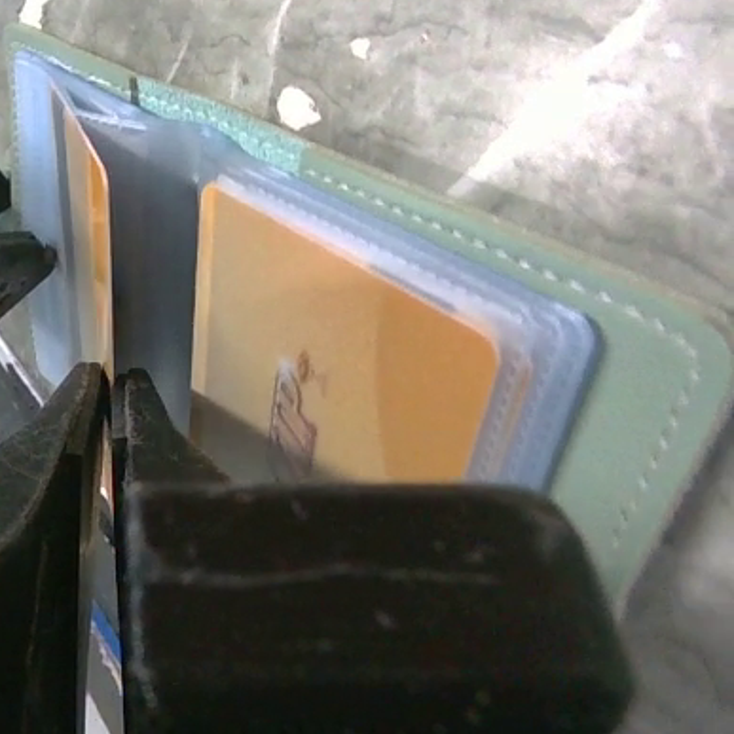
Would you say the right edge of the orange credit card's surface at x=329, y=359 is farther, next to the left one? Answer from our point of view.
No.
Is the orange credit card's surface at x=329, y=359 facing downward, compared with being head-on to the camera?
Yes.
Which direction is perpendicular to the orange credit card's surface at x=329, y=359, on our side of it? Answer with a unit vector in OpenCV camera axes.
(-0.63, 0.31, -0.71)
